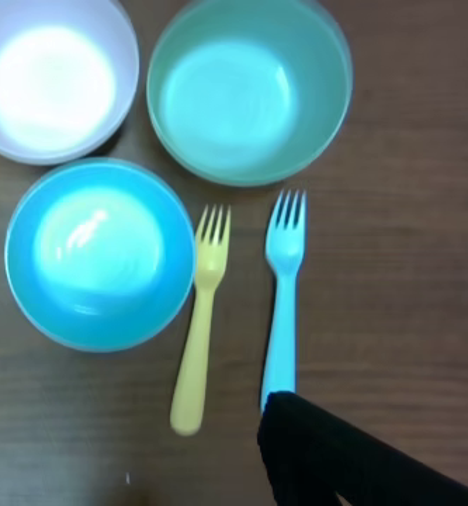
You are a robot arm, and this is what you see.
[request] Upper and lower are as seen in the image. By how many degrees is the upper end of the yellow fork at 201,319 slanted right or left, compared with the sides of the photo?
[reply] 9 deg right.
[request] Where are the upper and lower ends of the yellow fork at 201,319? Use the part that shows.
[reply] 218,207 and 183,435
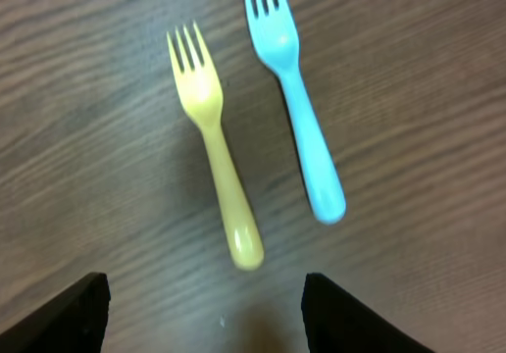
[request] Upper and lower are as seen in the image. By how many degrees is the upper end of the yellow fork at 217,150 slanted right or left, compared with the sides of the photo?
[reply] 16 deg left.
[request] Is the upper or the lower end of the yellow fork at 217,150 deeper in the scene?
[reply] Lower.
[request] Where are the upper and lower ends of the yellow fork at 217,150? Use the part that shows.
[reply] 181,27 and 252,269
